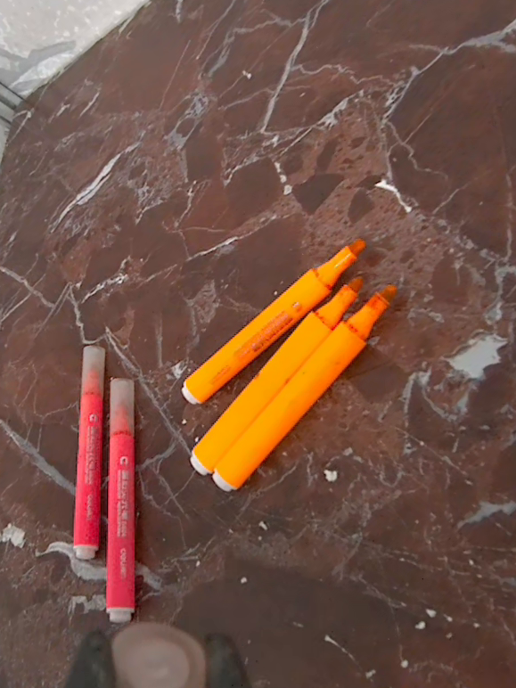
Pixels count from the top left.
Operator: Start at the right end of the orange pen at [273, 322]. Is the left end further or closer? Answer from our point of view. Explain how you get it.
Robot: Ends: left [187, 399]; right [363, 241]
Axis, right to left (right, down, forward): x=-0.73, y=0.61, z=0.32
Result: Further
